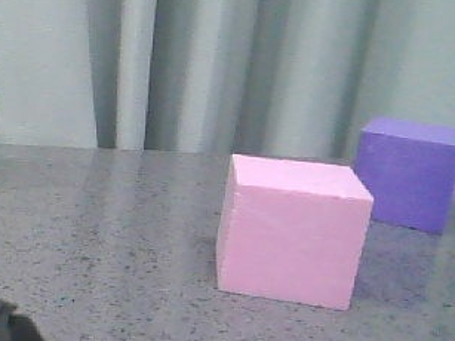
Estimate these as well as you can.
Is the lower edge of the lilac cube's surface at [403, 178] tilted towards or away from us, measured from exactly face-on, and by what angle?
14 deg away from us
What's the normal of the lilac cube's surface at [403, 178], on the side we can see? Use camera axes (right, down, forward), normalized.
(-0.30, 0.22, -0.93)
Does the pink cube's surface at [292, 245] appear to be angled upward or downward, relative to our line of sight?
downward
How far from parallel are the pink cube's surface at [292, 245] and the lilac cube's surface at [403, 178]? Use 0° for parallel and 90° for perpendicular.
19 deg
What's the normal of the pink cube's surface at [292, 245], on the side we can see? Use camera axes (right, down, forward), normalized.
(0.01, 0.28, -0.96)
